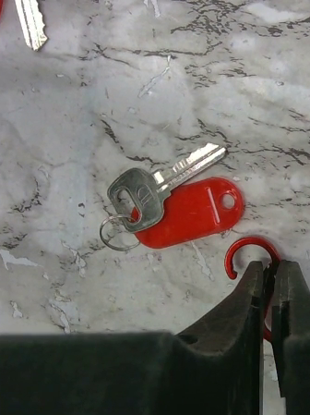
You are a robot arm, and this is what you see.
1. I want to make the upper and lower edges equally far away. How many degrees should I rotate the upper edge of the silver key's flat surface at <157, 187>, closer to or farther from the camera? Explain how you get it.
Normal (right, down, forward): x=-0.44, y=0.05, z=-0.90
Result: 0 degrees.
